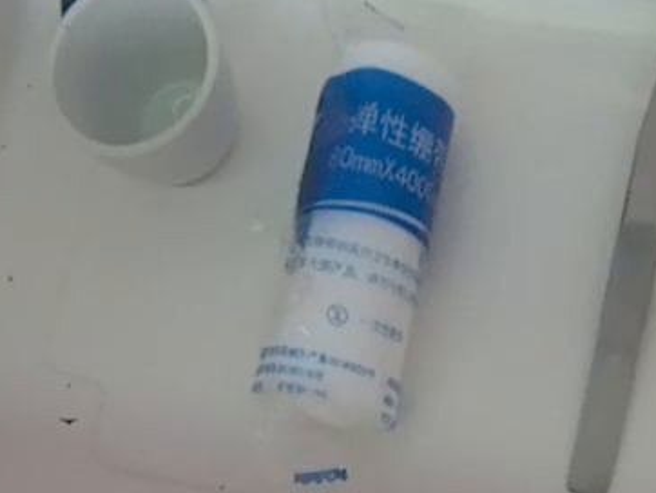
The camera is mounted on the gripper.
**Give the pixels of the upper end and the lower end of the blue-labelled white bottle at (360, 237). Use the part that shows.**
(404, 42) and (318, 426)

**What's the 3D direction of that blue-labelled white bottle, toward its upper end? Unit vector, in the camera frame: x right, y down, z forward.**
(0.23, -0.93, 0.28)

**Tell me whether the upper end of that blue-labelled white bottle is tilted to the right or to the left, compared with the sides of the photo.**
To the right

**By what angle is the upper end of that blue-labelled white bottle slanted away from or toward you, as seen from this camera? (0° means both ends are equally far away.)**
17 degrees away from me

